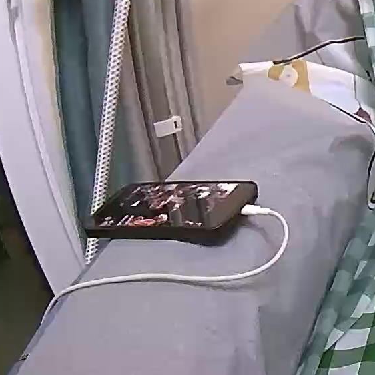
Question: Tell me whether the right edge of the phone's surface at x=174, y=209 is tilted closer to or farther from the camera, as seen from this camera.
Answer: closer

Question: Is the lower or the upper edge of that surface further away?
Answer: upper

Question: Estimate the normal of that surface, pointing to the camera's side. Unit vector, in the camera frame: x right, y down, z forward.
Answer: x=-0.24, y=-0.88, z=-0.42

